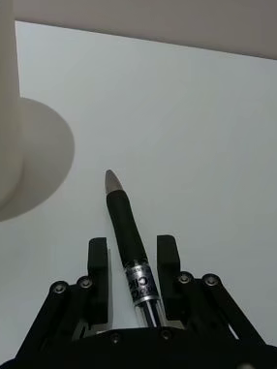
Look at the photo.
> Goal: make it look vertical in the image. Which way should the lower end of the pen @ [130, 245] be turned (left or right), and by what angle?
turn it 16° left
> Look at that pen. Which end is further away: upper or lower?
the upper end
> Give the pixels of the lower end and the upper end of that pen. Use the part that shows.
[153, 328] and [109, 170]
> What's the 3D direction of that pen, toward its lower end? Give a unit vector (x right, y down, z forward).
[0.27, 0.81, -0.52]
